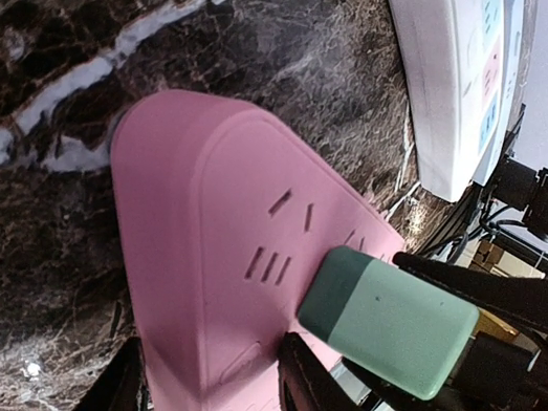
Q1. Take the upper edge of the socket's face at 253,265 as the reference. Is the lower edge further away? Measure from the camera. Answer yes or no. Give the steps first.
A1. Normal (right, down, forward): [0.74, 0.30, -0.60]
Result: yes

